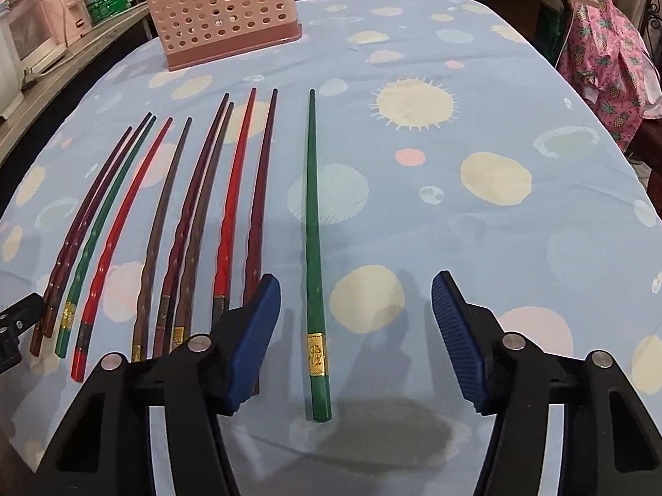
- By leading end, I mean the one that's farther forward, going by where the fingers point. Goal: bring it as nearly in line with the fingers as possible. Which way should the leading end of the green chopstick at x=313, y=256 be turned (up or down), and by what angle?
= Turn it 35° down.
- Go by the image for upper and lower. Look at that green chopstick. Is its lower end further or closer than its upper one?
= Closer.
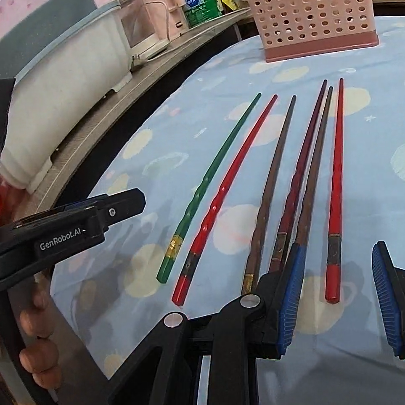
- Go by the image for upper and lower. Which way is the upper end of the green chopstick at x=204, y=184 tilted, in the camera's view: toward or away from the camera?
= Away.
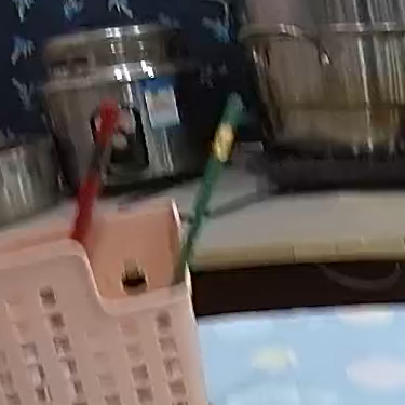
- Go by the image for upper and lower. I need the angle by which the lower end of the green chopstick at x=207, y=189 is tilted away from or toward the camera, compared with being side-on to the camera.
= 7° toward.
